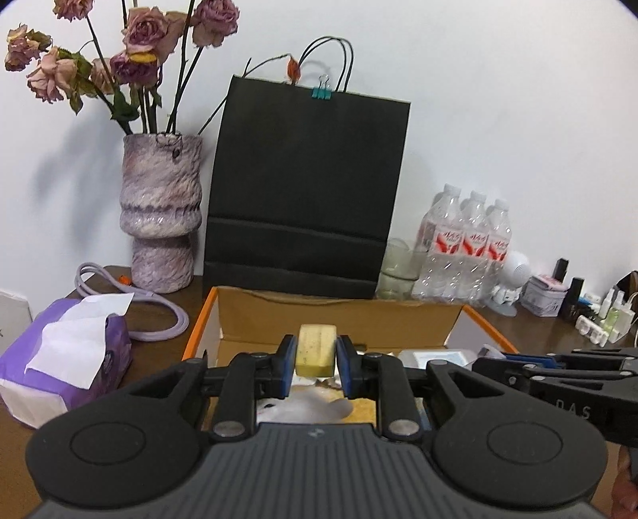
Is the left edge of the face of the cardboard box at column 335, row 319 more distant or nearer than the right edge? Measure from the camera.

Nearer.

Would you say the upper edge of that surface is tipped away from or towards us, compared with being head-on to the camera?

Towards us.

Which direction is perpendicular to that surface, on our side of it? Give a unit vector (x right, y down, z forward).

[0.14, 0.35, -0.93]

